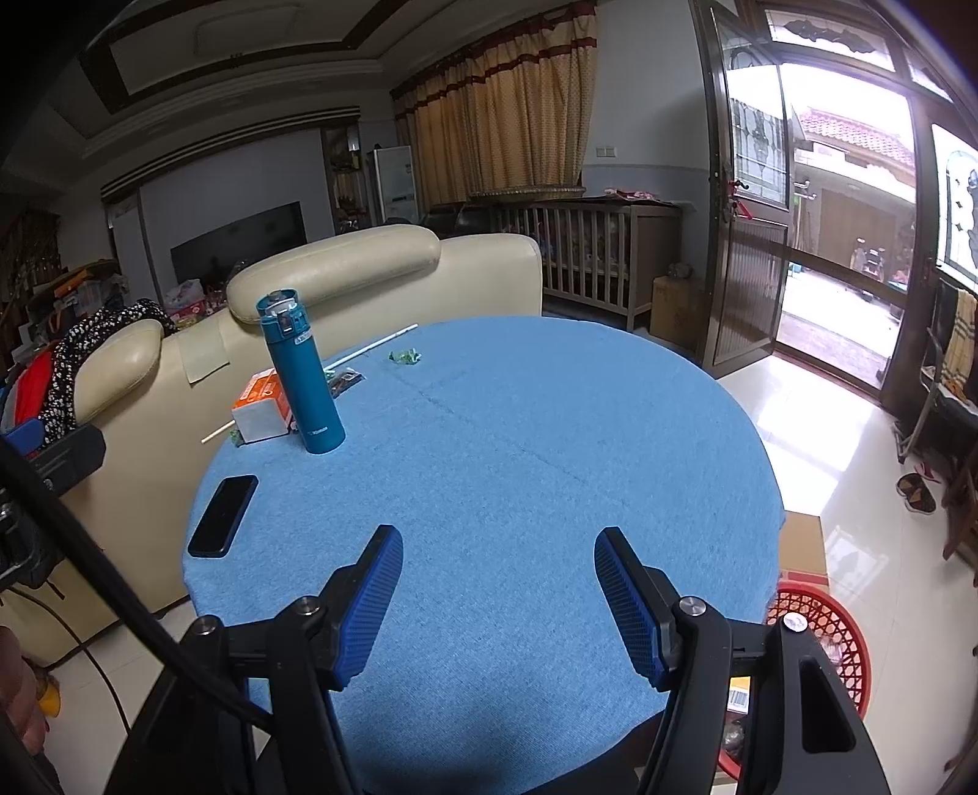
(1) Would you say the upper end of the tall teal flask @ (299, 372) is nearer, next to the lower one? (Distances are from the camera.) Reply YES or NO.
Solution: YES
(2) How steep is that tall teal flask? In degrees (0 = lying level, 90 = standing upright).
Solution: 90 degrees
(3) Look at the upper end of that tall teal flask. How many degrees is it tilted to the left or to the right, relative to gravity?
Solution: 0 degrees
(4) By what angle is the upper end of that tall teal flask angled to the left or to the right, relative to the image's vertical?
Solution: Left by 18 degrees
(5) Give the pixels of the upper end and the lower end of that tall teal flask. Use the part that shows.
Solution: (275, 291) and (328, 452)
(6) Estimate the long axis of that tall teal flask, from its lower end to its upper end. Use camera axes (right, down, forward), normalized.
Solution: x=-0.09, y=-0.86, z=-0.51
